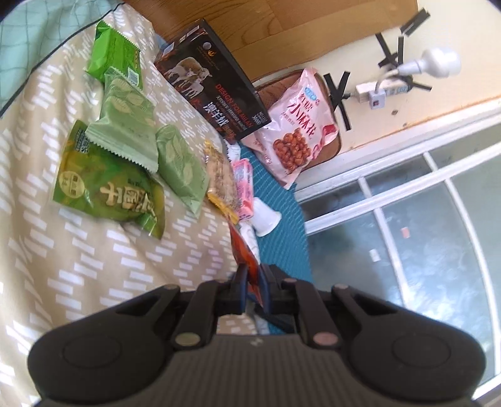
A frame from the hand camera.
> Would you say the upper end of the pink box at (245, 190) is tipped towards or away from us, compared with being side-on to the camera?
Away from us.
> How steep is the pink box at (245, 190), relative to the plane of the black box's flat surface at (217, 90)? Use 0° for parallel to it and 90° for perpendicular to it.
75°.
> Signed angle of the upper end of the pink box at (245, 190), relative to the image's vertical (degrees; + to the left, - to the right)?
4
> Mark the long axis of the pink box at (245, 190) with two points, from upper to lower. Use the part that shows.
(243, 158) and (247, 222)
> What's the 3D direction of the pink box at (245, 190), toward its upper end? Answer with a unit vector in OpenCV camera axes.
(-0.06, -0.68, 0.73)
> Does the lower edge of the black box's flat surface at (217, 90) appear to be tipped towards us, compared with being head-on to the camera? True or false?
False.
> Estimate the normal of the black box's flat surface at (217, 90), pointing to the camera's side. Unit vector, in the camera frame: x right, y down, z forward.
(0.23, 0.79, -0.57)
